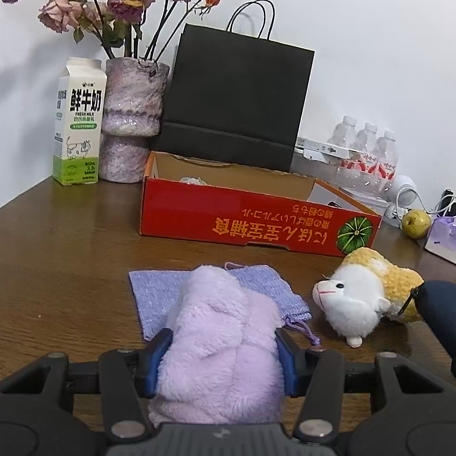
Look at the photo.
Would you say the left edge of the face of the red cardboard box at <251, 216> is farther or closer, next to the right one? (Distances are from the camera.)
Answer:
closer
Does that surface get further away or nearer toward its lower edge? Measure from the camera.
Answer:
further away
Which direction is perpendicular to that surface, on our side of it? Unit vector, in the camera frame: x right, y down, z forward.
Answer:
[0.18, 0.41, -0.90]
